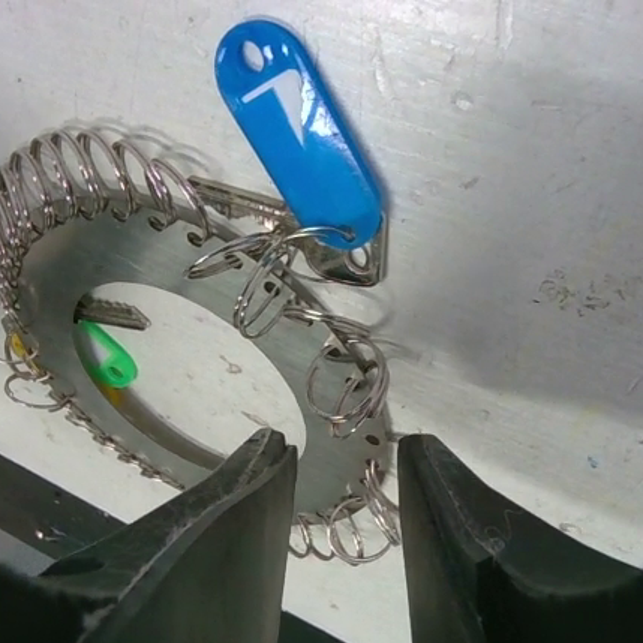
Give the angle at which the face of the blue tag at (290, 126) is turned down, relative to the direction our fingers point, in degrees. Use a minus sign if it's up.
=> -12
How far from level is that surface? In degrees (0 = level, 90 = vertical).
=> 7°
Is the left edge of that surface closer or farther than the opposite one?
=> Farther
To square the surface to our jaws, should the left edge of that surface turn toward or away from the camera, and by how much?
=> Turn it toward the camera by 24°
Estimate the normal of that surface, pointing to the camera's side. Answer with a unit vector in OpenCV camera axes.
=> [-0.44, 0.52, -0.73]
